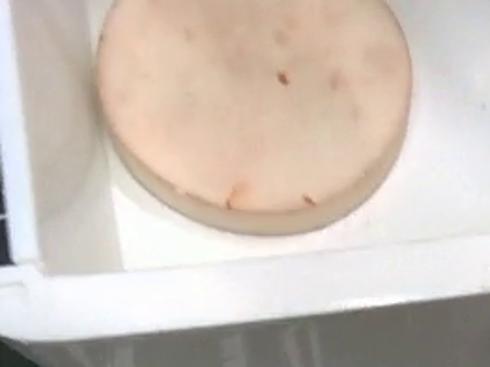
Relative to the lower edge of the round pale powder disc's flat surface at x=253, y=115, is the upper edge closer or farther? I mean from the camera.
Farther
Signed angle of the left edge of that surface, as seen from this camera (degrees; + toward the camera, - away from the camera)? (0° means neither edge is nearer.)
-5
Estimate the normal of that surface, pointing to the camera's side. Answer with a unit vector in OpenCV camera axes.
x=-0.09, y=-0.48, z=-0.87
